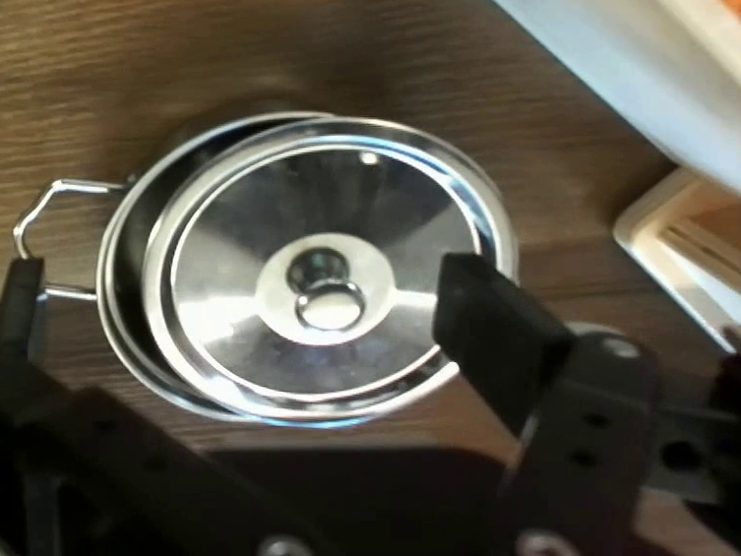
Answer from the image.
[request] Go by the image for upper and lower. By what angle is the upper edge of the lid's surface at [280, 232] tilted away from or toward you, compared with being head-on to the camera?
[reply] 25 degrees toward
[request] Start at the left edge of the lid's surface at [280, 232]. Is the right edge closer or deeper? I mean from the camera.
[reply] Deeper
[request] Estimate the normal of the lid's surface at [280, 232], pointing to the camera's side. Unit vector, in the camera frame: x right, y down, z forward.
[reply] (0.31, 0.46, -0.83)
